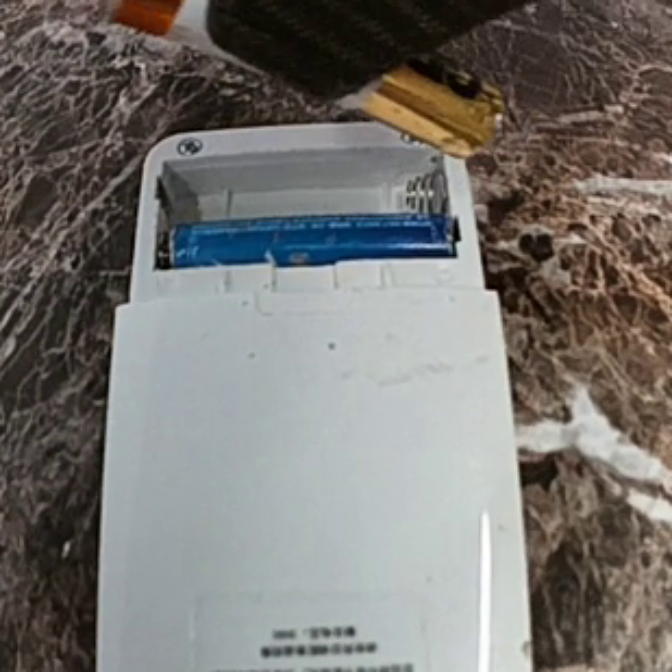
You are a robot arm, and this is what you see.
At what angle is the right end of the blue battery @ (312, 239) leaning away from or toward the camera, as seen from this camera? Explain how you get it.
Ends: right (453, 237); left (170, 248)
Axis, left to right (right, down, forward): [1.00, -0.03, -0.02]
Result: Toward by 3°

